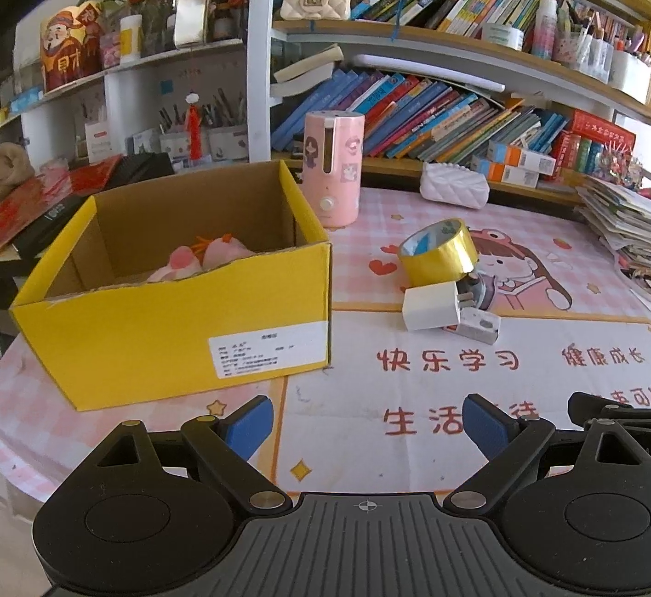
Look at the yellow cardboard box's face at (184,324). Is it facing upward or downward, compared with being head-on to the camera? downward
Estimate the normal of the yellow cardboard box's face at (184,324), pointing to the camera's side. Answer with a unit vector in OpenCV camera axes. x=0.27, y=0.60, z=-0.75
